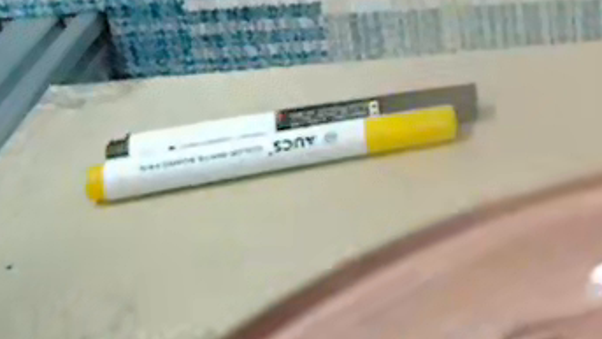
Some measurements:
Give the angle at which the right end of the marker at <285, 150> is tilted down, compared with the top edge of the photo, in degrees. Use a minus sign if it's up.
-10
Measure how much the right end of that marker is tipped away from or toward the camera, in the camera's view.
7 deg toward
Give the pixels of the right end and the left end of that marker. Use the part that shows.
<460, 120> and <86, 184>
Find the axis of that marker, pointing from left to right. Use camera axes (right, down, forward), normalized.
(0.99, -0.13, -0.11)
